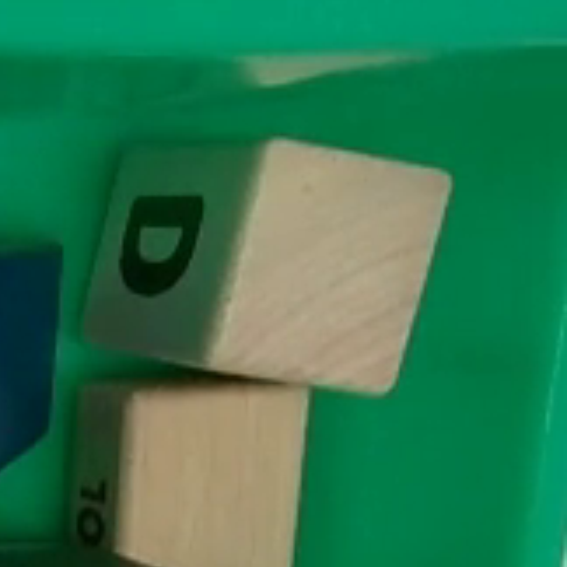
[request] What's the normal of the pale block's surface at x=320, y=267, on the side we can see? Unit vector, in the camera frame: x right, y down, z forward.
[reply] [0.59, 0.16, -0.79]
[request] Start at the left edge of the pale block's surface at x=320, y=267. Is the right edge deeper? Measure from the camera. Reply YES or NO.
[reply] YES
